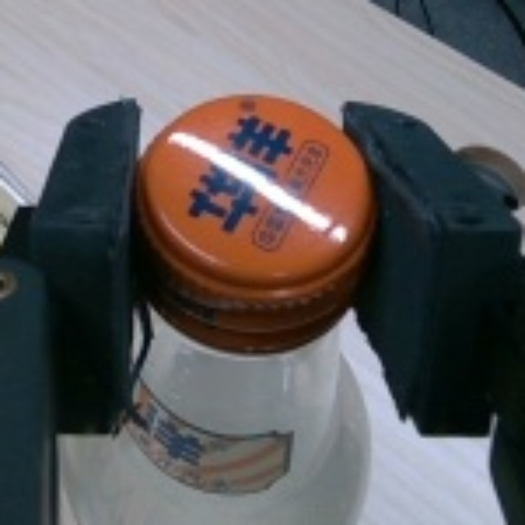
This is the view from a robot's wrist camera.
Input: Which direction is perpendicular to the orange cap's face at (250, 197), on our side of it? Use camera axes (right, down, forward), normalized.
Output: x=0.12, y=-0.53, z=-0.84
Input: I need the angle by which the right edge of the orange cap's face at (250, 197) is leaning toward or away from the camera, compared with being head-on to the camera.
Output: Away by 7 deg
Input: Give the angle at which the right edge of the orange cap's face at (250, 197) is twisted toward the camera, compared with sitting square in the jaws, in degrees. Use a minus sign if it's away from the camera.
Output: -1
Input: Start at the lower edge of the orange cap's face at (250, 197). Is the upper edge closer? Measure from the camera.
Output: Nope
